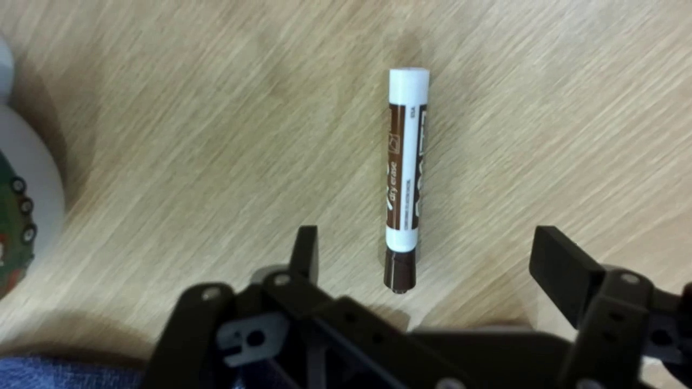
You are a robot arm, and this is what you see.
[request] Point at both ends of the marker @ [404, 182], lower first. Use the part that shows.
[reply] [398, 293] and [411, 67]
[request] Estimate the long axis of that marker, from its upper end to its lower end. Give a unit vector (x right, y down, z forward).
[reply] (0.00, 0.92, 0.40)
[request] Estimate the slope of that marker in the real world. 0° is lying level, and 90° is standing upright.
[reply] 2°
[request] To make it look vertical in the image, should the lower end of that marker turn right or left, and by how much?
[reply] turn it 3° right
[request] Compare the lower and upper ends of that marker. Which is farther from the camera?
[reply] lower
